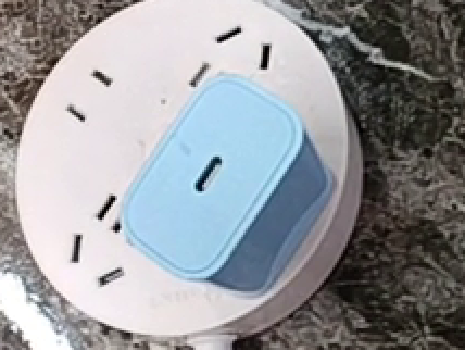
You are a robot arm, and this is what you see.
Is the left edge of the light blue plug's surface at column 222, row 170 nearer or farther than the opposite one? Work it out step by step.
Normal (right, down, forward): [-0.26, -0.26, -0.93]
Result: Farther
